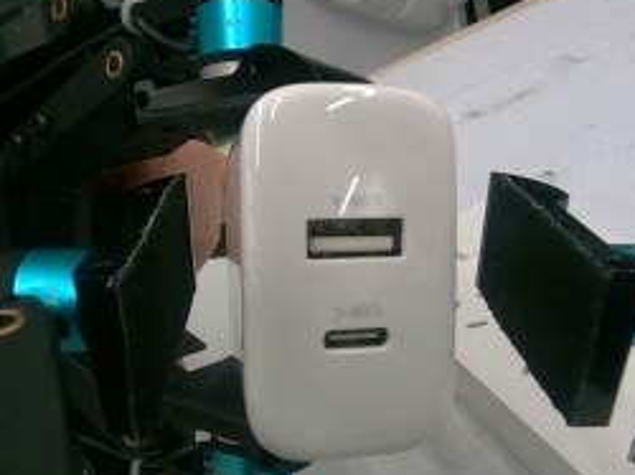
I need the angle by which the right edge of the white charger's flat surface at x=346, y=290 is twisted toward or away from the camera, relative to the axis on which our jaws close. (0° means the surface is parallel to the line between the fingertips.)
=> away by 4 degrees
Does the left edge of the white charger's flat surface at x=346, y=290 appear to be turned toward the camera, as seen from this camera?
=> yes
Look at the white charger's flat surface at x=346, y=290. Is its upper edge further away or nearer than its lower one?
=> nearer
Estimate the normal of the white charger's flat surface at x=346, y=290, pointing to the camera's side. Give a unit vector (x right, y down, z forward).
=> x=0.11, y=0.11, z=-0.99
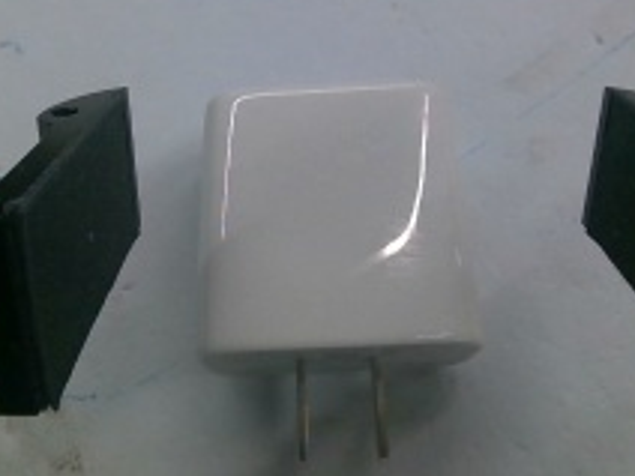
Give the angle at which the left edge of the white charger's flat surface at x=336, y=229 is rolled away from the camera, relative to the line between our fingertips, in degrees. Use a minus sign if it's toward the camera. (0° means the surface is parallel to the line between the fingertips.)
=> 2
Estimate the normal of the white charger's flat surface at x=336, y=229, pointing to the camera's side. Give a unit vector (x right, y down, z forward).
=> x=-0.01, y=-0.33, z=-0.94
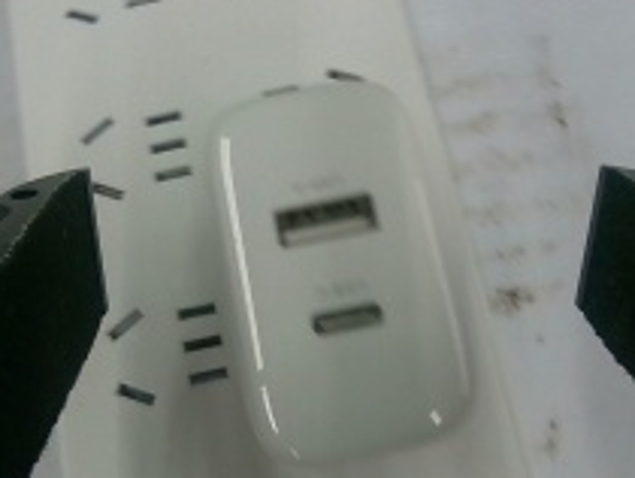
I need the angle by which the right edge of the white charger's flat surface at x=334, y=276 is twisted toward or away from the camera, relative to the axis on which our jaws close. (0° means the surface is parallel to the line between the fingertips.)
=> toward by 3 degrees
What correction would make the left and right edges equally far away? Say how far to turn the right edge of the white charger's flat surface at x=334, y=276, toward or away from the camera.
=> turn it toward the camera by 1 degree
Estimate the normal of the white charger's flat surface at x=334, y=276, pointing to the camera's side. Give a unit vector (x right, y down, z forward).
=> x=0.00, y=-0.25, z=-0.97
